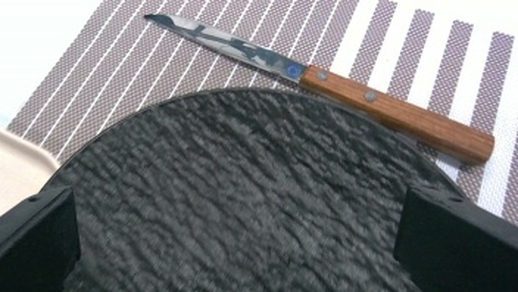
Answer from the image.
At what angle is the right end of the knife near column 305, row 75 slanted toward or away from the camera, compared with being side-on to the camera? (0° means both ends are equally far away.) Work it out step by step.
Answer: Ends: right column 492, row 153; left column 146, row 11
Axis, left to right (right, down, forward): (0.87, 0.45, -0.21)
Result: 13° toward the camera
